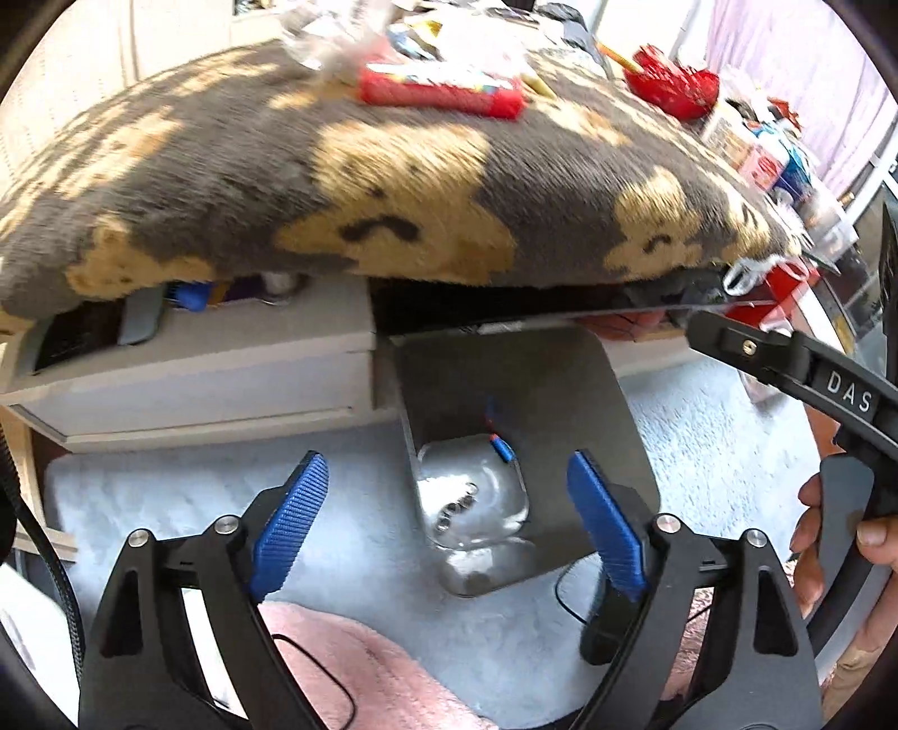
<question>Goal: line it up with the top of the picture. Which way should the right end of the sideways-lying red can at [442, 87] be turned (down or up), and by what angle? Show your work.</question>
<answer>Ends: right [525, 102]; left [358, 82]
Result: turn it up by 7°</answer>
